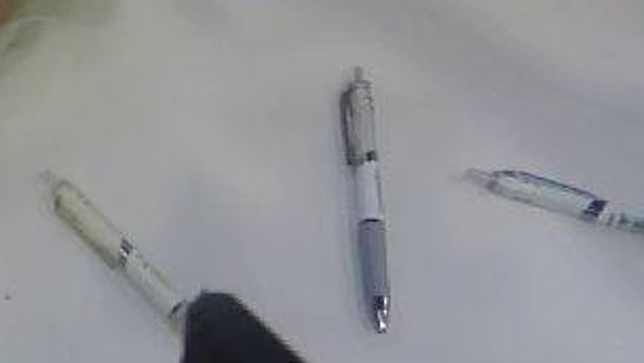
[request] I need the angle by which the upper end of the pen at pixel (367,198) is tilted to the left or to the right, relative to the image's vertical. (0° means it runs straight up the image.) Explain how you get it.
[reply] Ends: upper (354,68); lower (381,332)
Result: 6° to the left
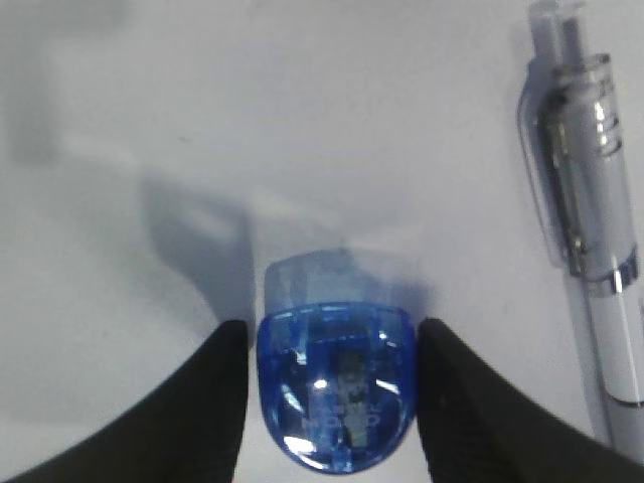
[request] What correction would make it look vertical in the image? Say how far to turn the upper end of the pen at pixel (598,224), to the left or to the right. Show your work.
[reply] Ends: upper (563,0); lower (634,462)
Result: turn it 9° to the right
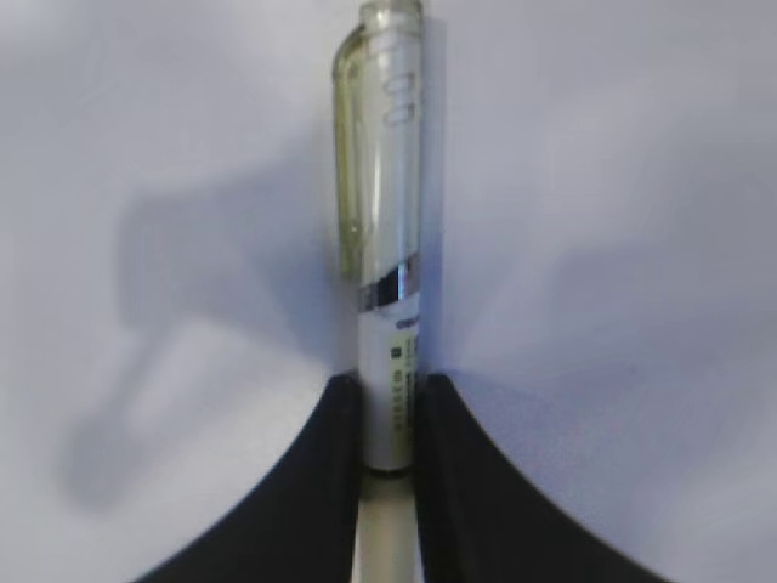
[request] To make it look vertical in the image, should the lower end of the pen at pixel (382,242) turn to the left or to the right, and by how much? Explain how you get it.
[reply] Ends: lower (391,475); upper (373,0)
Result: turn it 2° to the left
